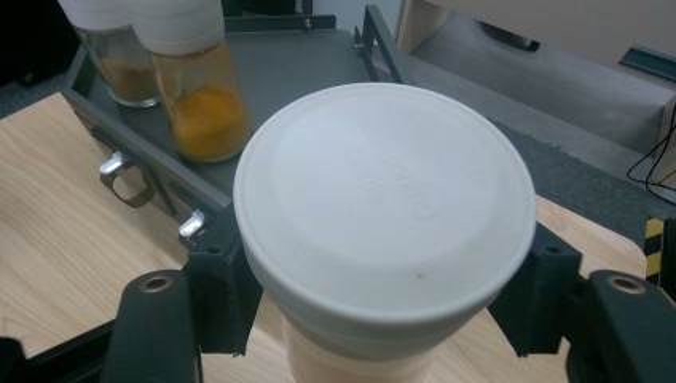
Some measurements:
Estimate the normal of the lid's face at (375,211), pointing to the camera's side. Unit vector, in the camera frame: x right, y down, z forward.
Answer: x=0.01, y=-0.59, z=-0.81
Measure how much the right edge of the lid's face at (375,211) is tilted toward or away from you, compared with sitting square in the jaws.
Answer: 0°
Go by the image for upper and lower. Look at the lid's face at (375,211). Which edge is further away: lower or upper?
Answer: upper
